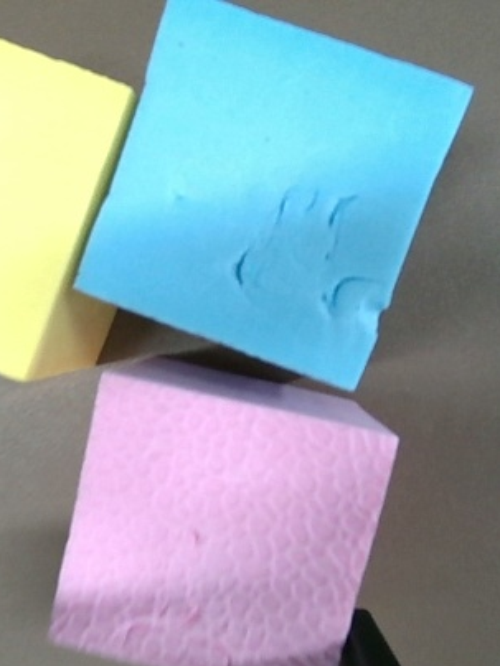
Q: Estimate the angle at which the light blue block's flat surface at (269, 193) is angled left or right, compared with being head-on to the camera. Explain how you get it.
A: Normal (right, down, forward): (-0.02, 0.04, -1.00)
Result: 0°.
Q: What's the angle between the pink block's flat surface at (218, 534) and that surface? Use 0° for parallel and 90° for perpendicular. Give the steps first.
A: Normal (right, down, forward): (0.00, -0.02, -1.00)
Other normal: (-0.02, 0.04, -1.00)
Result: 3°.
